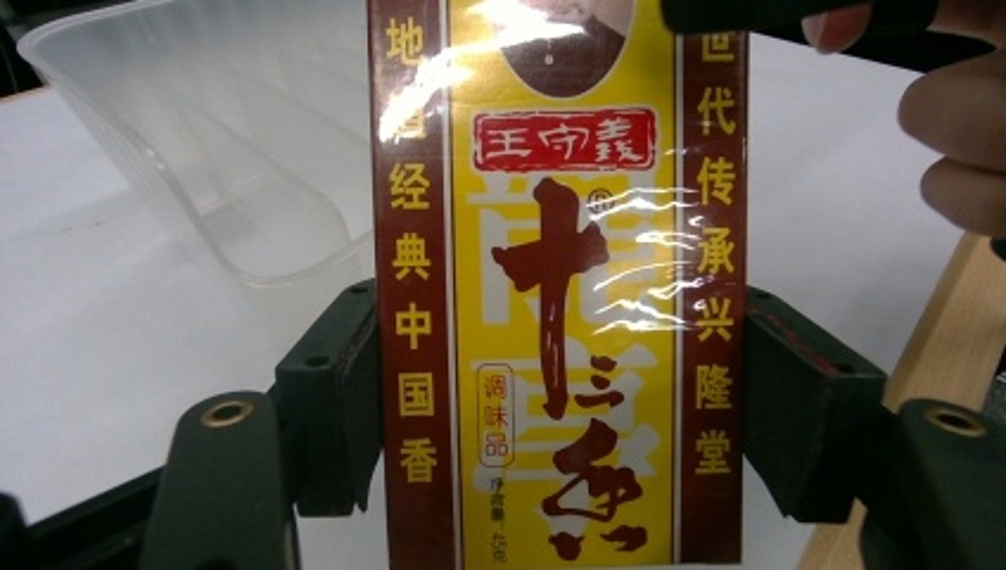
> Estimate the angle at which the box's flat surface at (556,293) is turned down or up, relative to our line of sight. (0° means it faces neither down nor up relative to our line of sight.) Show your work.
Normal (right, down, forward): [0.00, 0.07, -1.00]
Result: 5 degrees down.
